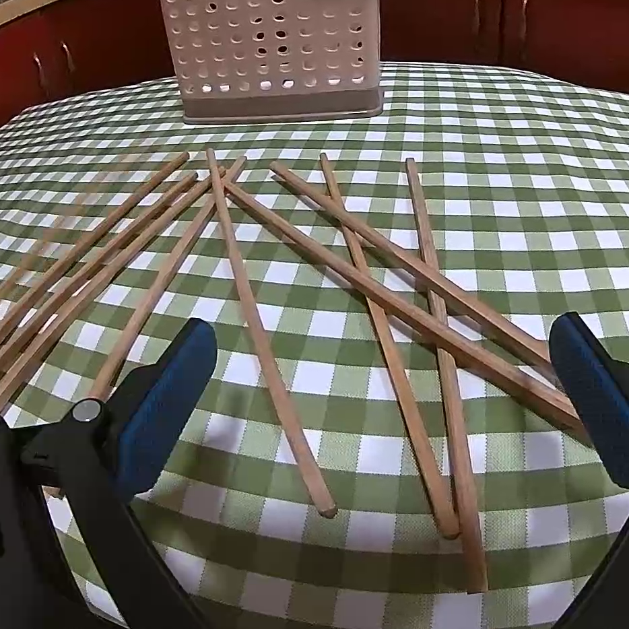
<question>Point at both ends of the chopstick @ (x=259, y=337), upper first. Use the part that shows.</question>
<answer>(x=209, y=148) and (x=331, y=517)</answer>
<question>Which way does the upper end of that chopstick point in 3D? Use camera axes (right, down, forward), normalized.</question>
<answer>(-0.33, -0.73, 0.59)</answer>
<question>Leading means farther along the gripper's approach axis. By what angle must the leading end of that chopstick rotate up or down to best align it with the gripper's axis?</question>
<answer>turn it 24° down</answer>
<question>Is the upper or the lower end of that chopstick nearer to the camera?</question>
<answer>lower</answer>
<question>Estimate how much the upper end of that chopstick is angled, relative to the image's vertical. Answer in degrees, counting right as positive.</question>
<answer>-18</answer>
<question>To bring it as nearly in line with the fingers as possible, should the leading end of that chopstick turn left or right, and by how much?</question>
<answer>turn it 28° right</answer>
